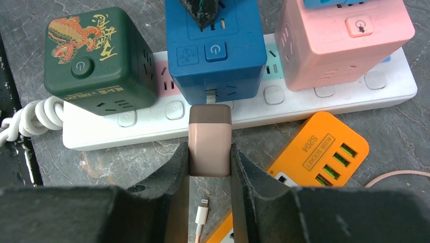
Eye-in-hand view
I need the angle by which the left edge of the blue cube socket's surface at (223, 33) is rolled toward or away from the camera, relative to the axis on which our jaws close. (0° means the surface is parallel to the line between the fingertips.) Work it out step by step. Normal (right, down, forward): (-0.06, -0.21, -0.98)
Line between the fingertips: (1.00, 0.00, 0.00)
Result: 3° away from the camera
